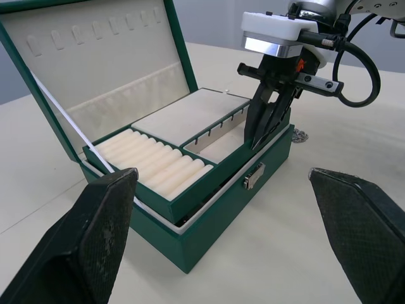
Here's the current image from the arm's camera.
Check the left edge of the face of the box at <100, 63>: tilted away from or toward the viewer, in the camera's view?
Toward the viewer
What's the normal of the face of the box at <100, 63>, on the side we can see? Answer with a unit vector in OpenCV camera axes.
(0.73, 0.13, -0.67)
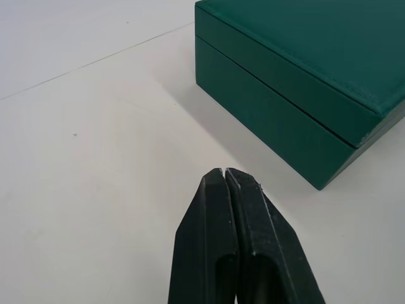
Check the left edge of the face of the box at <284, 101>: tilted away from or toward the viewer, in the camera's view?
Away from the viewer
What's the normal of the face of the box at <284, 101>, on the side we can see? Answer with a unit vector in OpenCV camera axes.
(-0.80, 0.46, -0.39)
